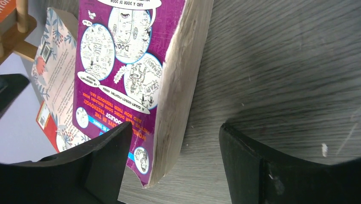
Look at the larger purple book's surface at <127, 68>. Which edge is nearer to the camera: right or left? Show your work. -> Normal (right, down, forward): (-0.55, 0.15, -0.82)
Result: The right edge
